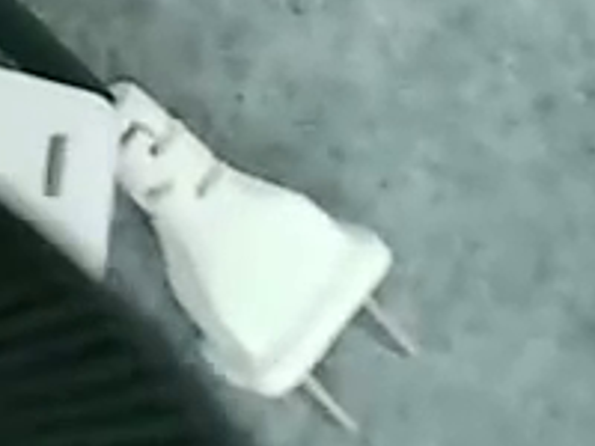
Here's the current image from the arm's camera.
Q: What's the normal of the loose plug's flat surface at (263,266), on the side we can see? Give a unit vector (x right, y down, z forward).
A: (0.40, 0.22, -0.89)
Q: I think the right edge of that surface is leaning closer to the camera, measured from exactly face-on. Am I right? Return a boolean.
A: False
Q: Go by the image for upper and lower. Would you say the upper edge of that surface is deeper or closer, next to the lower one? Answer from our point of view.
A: Closer.
